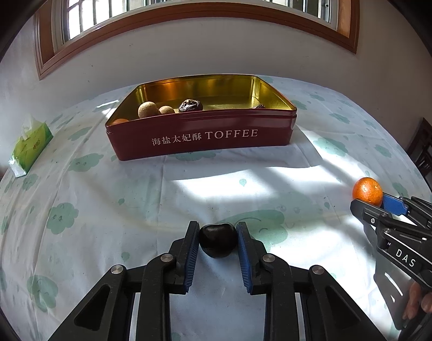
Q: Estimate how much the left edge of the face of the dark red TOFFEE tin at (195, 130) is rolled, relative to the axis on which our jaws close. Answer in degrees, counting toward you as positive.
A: 7
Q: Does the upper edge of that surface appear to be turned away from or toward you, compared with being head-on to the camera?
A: Toward.
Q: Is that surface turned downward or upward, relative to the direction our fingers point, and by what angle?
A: 32 degrees down.
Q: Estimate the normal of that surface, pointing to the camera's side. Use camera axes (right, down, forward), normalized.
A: [0.12, 0.68, -0.72]
